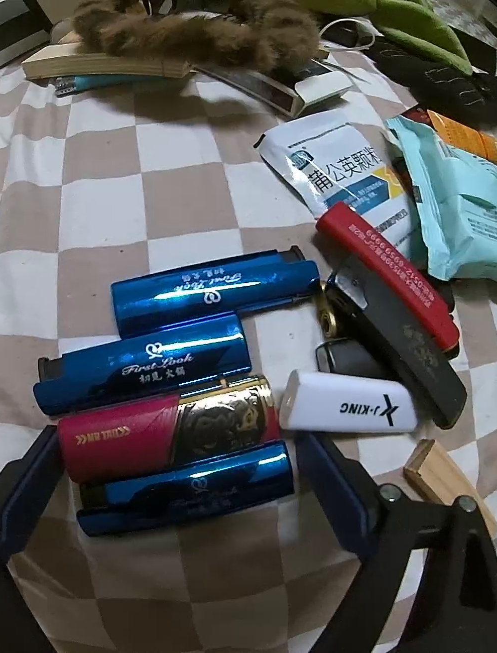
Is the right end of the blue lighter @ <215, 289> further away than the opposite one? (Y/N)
Y

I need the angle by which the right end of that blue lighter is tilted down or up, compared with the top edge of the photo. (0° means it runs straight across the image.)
up by 12°

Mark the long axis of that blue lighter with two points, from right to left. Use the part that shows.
<318, 270> and <114, 312>

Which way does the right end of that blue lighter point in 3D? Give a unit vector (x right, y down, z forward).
(0.95, -0.21, 0.24)

